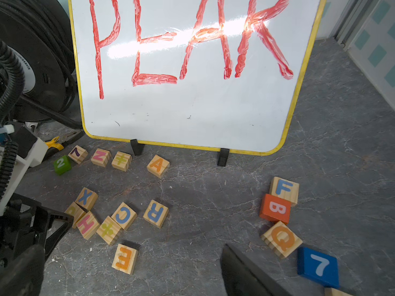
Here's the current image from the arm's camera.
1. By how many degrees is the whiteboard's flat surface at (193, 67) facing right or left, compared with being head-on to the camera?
Left by 3 deg
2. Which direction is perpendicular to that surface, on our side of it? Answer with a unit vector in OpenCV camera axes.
x=-0.02, y=0.31, z=-0.95
